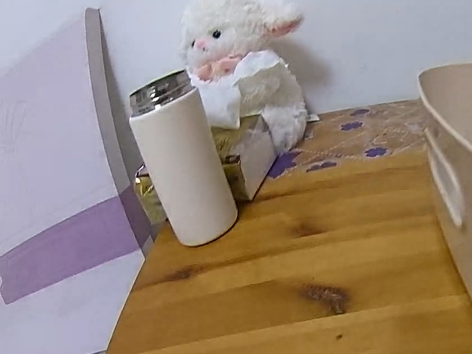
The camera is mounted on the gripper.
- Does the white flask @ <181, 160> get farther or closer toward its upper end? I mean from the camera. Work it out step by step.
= Ends: upper <155, 80>; lower <213, 239>
Axis, lower to upper (right, down, forward): (-0.32, -0.86, -0.39)
Result: closer
